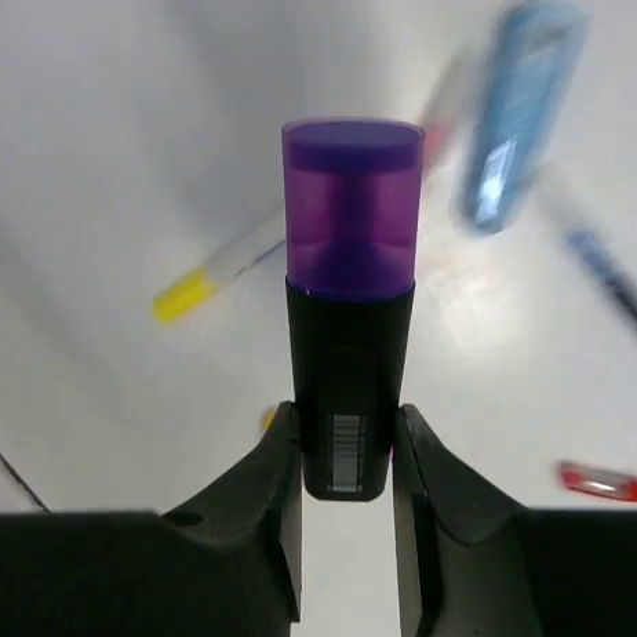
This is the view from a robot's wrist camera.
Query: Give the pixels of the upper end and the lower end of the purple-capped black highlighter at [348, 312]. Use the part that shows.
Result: [357, 119] and [340, 499]
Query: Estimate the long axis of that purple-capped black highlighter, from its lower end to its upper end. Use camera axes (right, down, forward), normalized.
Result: [0.01, -0.84, -0.55]
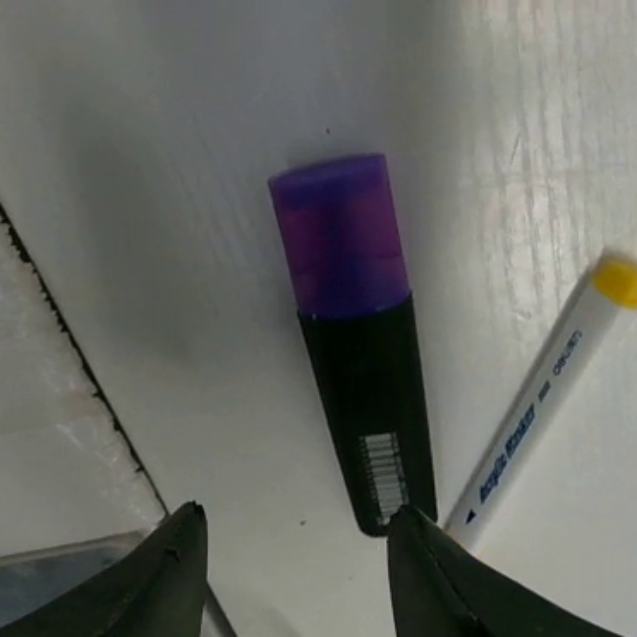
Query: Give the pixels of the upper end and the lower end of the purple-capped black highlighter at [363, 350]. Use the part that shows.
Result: [324, 162] and [400, 531]
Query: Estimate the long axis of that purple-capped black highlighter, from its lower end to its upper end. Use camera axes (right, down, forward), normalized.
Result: [-0.21, -0.89, -0.41]
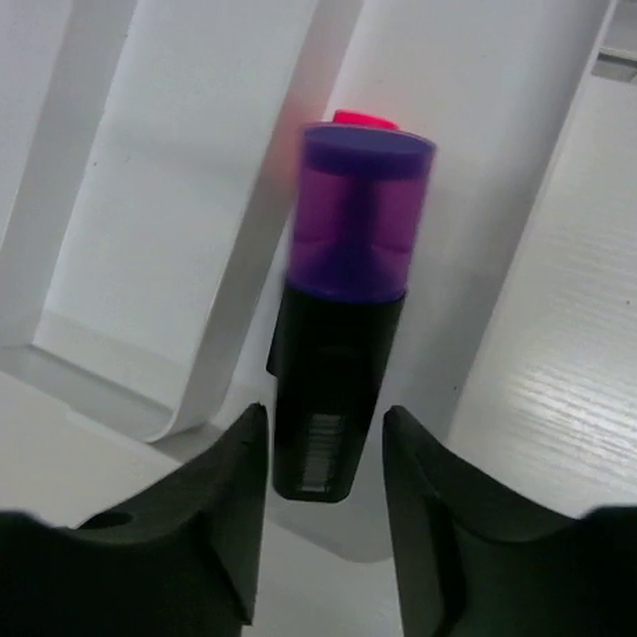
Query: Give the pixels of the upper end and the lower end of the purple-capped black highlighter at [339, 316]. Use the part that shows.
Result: [369, 126] and [310, 502]
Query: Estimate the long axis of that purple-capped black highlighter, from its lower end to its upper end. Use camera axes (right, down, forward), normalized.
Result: [0.14, -0.96, -0.24]
